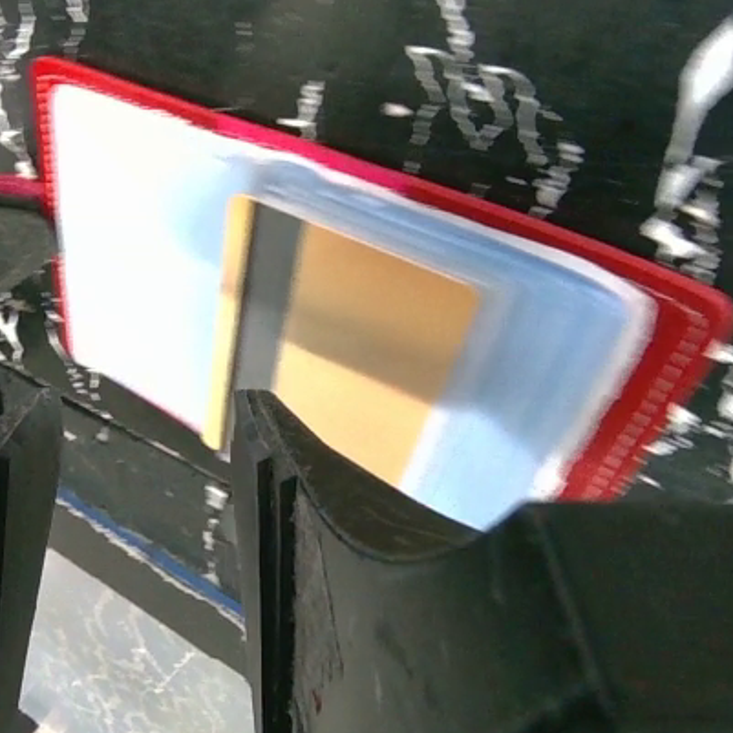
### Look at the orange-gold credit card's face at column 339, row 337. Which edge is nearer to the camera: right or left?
Right

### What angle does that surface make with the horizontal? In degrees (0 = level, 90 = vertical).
2 degrees

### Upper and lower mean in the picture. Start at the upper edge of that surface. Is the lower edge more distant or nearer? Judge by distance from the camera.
More distant

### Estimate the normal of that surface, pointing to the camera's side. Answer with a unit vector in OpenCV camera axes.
[-0.40, 0.56, -0.73]

